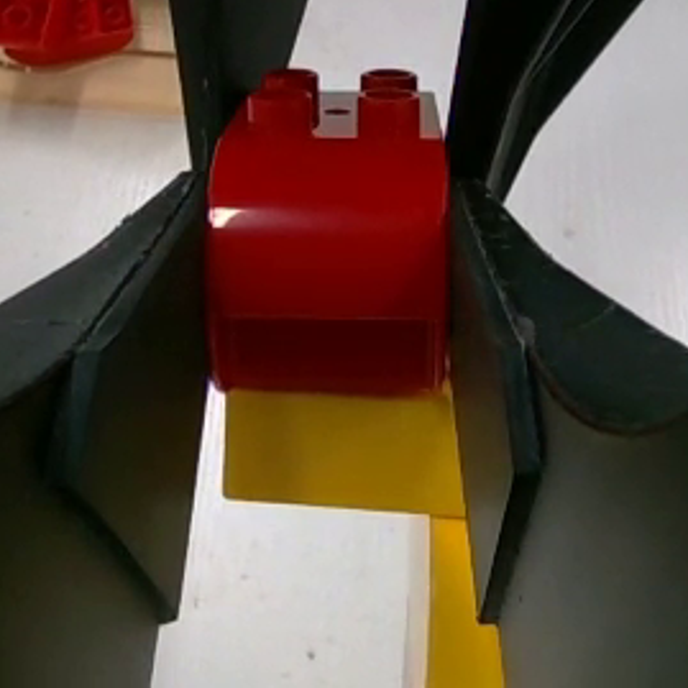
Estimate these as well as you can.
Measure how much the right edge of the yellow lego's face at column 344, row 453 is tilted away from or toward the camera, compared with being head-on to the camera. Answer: 7° toward the camera
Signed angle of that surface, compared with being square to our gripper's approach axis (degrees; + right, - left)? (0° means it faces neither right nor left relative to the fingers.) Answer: -4
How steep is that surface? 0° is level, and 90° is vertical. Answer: 51°
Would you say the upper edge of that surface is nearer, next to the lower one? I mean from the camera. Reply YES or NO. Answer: YES
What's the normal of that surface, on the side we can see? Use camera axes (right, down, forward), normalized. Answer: [-0.09, 0.58, -0.81]
